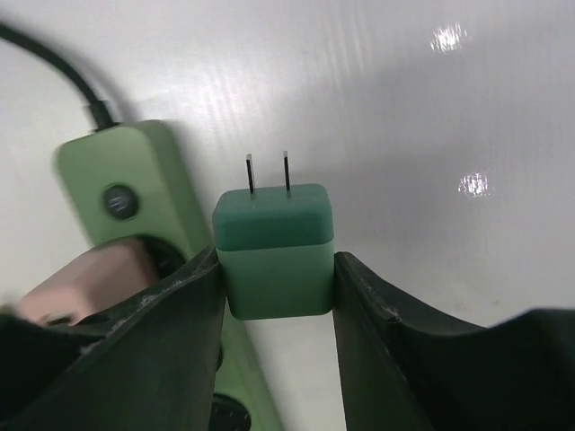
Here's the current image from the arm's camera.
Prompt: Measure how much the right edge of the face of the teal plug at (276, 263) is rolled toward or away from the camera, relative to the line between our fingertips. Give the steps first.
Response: Normal (right, down, forward): x=0.01, y=0.33, z=-0.95
Line between the fingertips: x=1.00, y=0.01, z=0.01
Result: 0 deg

